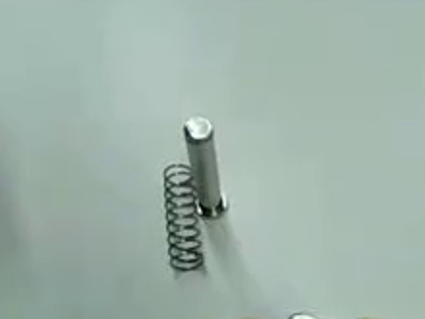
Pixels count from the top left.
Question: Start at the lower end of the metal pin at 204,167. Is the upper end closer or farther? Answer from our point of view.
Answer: Closer.

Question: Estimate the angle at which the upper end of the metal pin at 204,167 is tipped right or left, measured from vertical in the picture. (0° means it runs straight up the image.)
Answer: 11° left.

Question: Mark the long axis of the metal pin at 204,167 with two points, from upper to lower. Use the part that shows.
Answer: 195,117 and 214,216

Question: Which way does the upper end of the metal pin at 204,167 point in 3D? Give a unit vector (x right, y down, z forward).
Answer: (-0.10, -0.62, -0.78)

